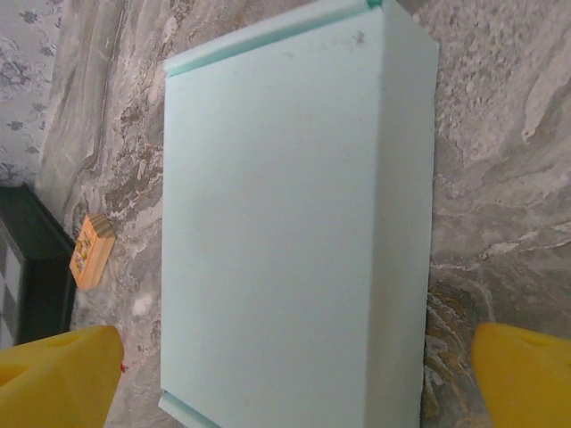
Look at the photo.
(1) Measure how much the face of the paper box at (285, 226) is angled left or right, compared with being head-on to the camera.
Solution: Left by 39 deg.
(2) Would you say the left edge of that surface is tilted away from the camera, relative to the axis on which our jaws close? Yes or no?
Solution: Yes.
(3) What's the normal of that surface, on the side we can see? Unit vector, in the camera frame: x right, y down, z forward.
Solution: x=-0.63, y=0.02, z=-0.78
